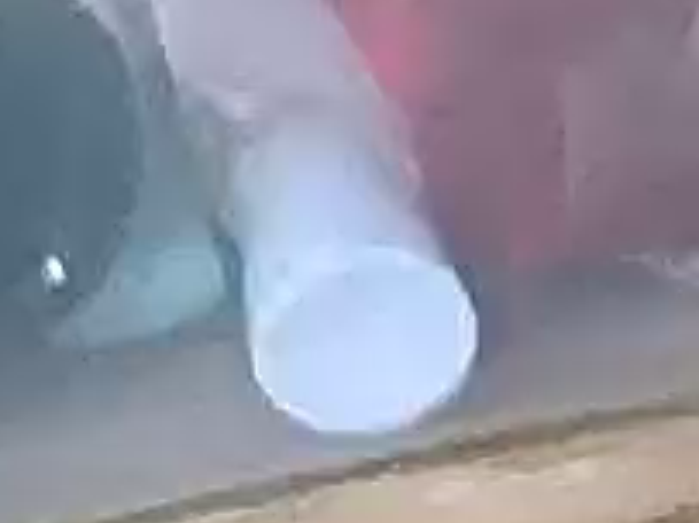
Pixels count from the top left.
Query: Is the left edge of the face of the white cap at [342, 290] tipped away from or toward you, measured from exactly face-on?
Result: Toward
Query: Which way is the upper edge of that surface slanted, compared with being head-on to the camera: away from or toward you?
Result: Toward
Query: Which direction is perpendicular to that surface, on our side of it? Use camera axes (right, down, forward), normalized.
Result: [0.37, 0.62, -0.69]
